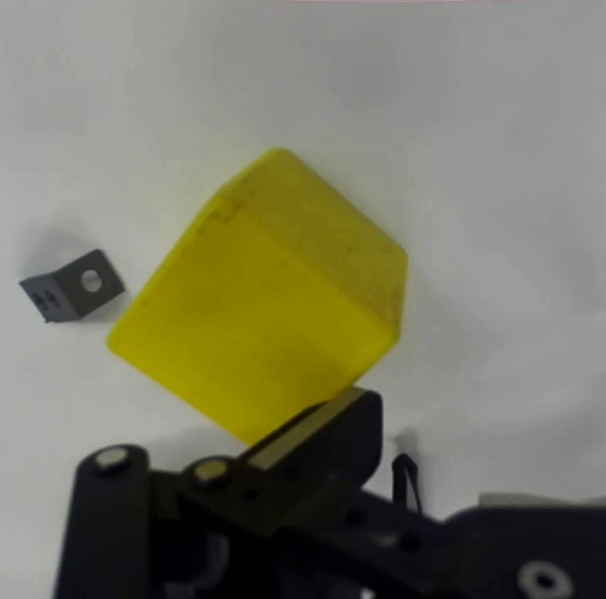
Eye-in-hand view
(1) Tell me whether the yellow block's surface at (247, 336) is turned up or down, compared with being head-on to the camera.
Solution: down
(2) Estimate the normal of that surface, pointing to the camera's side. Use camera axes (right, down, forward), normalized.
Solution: x=-0.17, y=0.46, z=-0.87
